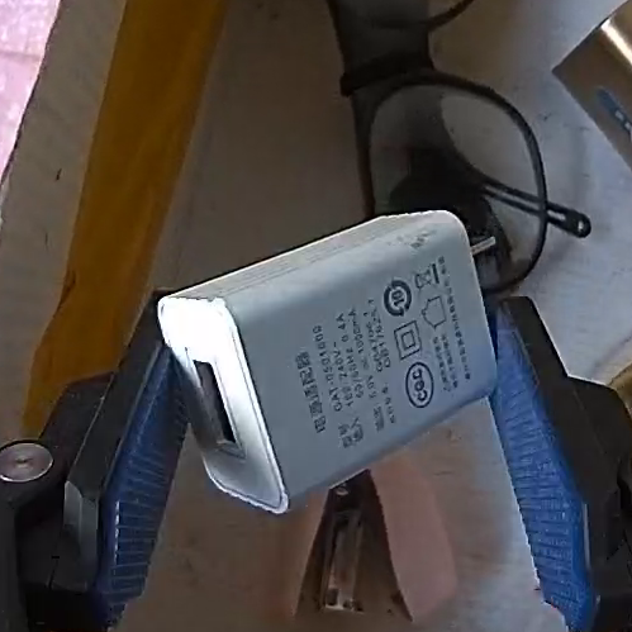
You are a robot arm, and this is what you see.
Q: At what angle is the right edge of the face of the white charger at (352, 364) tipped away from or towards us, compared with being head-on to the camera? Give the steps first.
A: Normal (right, down, forward): [0.55, 0.01, -0.83]
Result: Away from us by 36°.
